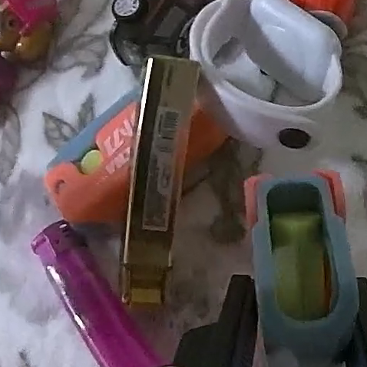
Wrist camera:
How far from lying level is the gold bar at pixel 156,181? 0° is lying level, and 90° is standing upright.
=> 26 deg
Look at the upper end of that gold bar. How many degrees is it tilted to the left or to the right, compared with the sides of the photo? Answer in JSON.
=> {"direction": "right", "degrees": 8}
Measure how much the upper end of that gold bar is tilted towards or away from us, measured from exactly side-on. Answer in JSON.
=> {"direction": "towards", "degrees": 14}
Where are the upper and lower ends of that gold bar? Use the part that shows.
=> 177,57 and 142,306
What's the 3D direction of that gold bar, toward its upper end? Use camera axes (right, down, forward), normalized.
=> (0.15, -0.97, -0.22)
